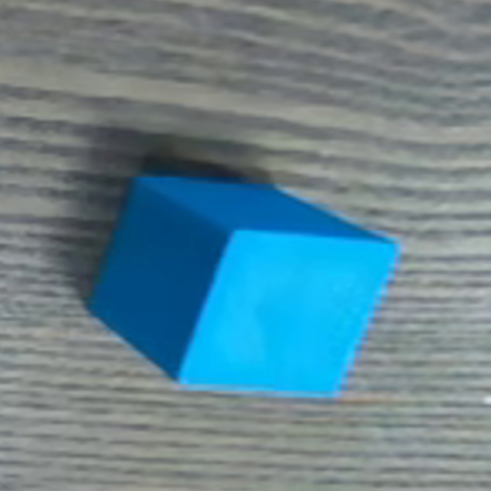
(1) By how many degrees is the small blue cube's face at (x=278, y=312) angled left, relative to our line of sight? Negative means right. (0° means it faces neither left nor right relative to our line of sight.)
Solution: -36
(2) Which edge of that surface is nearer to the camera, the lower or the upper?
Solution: Upper.
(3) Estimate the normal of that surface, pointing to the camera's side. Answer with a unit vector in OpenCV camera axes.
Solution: (0.54, 0.33, -0.78)
